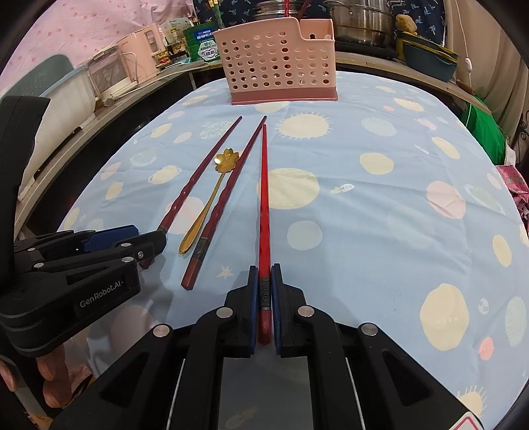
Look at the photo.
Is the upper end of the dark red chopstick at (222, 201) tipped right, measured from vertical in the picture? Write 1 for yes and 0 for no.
1
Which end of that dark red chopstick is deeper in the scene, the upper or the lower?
Upper.
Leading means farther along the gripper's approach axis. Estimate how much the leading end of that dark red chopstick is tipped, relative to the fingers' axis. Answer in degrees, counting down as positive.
-40
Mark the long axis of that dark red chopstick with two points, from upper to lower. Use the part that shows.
(266, 116) and (185, 289)
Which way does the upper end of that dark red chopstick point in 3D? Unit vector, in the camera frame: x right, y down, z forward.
x=0.23, y=-0.78, z=0.58
